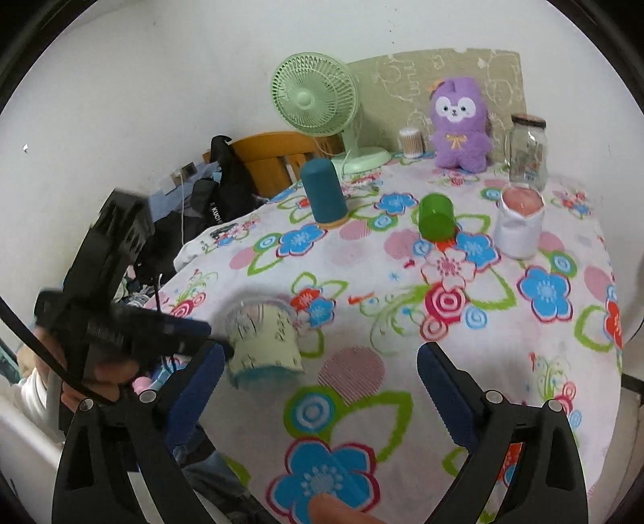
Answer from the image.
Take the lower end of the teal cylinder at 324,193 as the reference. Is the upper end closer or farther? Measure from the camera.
Closer
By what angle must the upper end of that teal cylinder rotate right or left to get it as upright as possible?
Turn it left by 1°
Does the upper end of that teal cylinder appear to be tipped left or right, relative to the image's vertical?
Left
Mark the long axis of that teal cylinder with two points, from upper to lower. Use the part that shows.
314,159 and 334,227
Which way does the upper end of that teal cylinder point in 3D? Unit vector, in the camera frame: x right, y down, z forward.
(-0.27, -0.78, -0.57)
